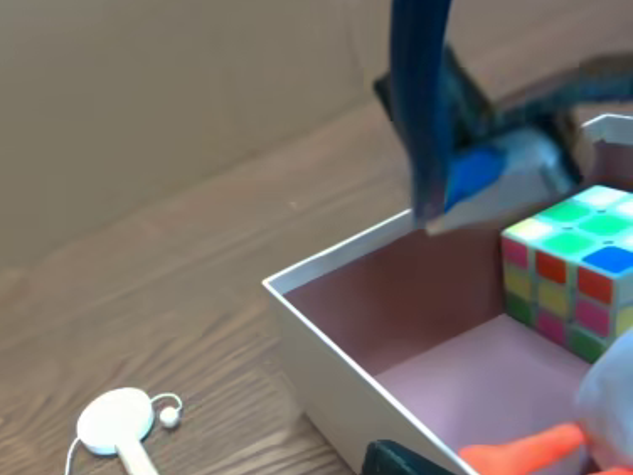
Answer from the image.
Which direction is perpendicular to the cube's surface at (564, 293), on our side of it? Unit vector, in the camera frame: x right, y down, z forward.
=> [-0.84, 0.41, -0.36]
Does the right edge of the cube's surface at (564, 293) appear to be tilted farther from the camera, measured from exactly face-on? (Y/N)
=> N
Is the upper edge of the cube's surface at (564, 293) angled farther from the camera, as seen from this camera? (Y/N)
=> N
